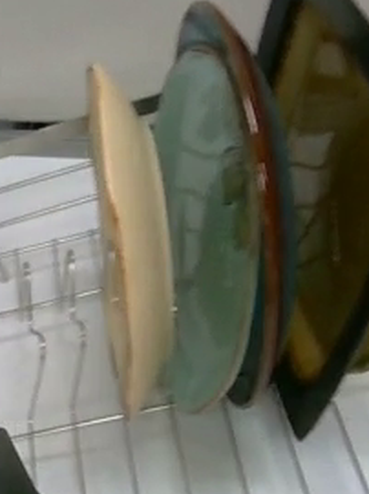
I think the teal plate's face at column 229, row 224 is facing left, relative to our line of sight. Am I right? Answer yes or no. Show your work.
Normal (right, down, forward): (-0.95, 0.01, -0.30)
Result: yes

